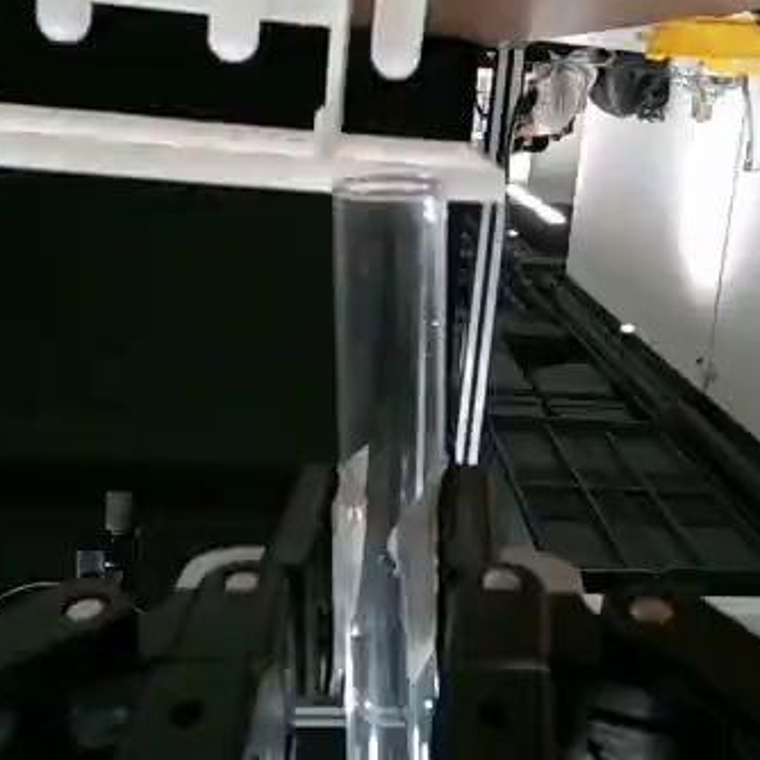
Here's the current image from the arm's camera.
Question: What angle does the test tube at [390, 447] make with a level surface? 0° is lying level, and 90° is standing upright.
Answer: 85 degrees

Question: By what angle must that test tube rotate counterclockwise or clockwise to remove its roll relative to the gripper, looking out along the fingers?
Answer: turn it counterclockwise by 2 degrees

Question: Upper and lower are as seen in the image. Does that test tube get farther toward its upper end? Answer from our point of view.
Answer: no

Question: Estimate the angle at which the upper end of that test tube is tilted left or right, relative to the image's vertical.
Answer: right by 1 degree

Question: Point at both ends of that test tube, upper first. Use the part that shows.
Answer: [395, 176] and [385, 759]

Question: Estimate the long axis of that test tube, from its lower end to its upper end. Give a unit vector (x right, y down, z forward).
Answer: x=0.01, y=-0.96, z=-0.26

